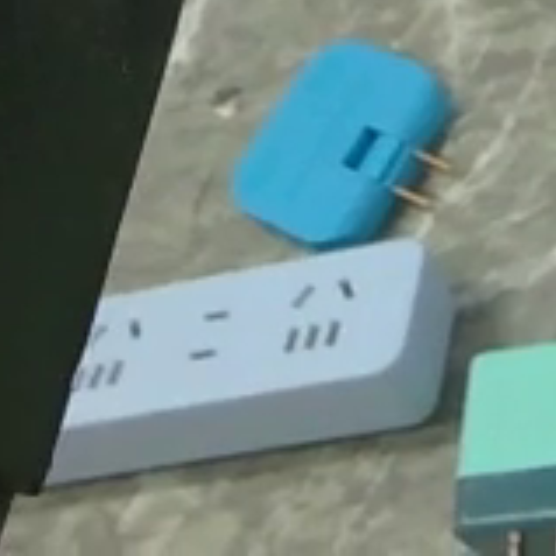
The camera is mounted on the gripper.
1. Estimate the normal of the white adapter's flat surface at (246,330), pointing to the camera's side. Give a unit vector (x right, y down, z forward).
x=-0.49, y=-0.56, z=-0.67
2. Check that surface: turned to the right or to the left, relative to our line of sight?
left
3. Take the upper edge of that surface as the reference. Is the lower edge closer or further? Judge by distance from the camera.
closer
